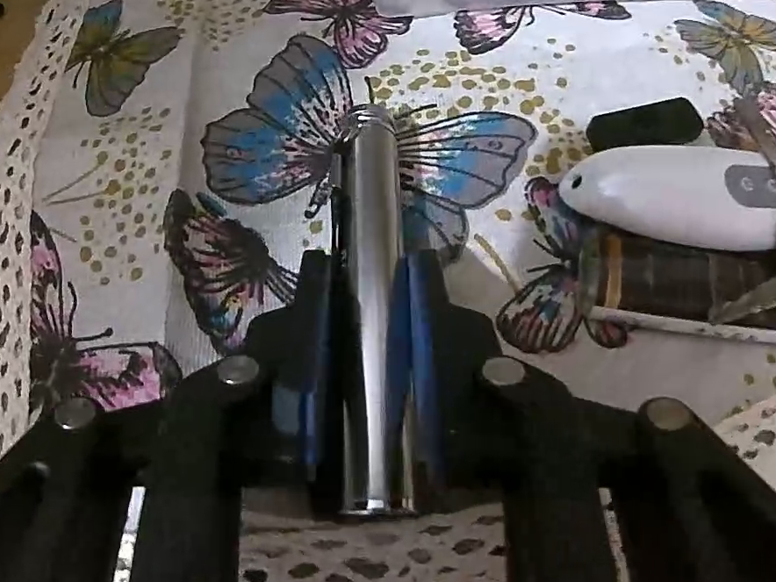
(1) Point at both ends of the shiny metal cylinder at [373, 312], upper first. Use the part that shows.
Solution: [365, 105] and [382, 516]
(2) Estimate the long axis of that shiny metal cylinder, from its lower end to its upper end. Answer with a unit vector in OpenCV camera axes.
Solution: x=-0.05, y=-0.84, z=0.55
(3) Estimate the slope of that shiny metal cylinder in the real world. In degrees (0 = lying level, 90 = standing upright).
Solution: 9 degrees
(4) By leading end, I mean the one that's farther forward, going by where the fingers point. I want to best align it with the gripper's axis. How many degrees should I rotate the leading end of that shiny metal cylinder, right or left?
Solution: Turn it 2 degrees right
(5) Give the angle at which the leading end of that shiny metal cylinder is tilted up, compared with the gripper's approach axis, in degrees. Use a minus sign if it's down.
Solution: 25
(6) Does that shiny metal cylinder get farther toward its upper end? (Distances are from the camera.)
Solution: Yep
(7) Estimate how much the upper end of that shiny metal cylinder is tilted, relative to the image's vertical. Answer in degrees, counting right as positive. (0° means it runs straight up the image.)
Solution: -2
